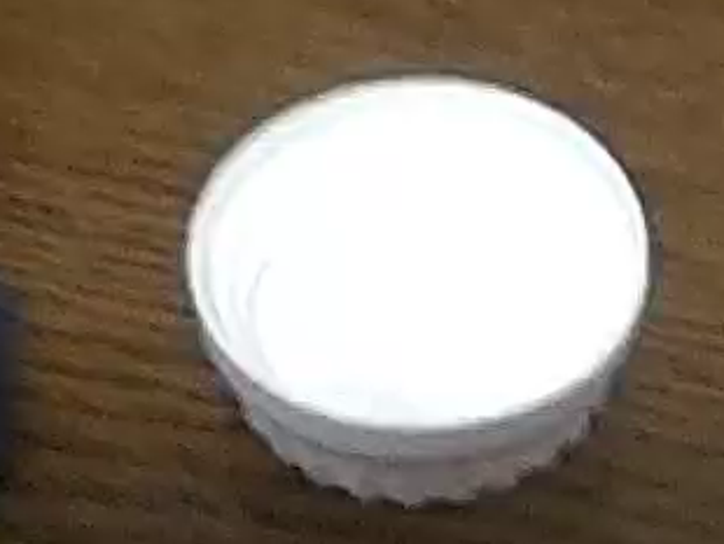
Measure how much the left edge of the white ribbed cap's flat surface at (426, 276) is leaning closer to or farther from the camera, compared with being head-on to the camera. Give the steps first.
Normal (right, down, forward): (-0.06, -0.60, -0.79)
Result: farther from the camera by 2°
